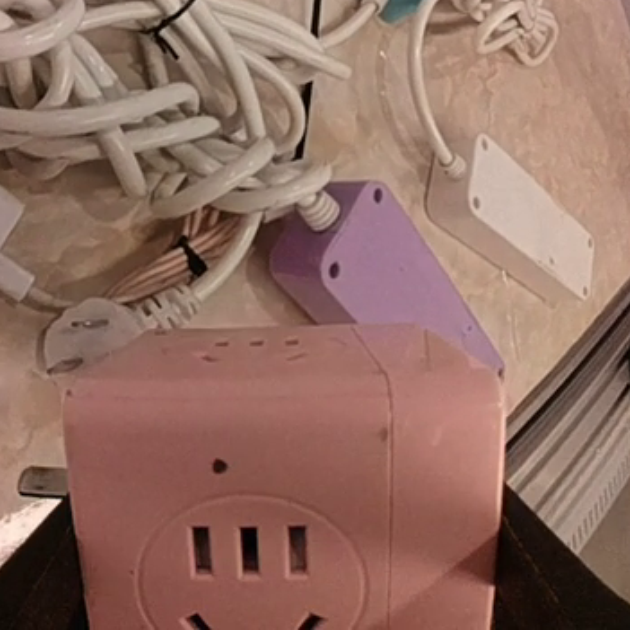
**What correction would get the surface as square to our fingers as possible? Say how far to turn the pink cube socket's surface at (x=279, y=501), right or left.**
0 deg

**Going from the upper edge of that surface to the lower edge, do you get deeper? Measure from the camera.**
Yes

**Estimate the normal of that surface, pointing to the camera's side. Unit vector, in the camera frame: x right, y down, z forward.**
x=0.04, y=0.09, z=-0.99

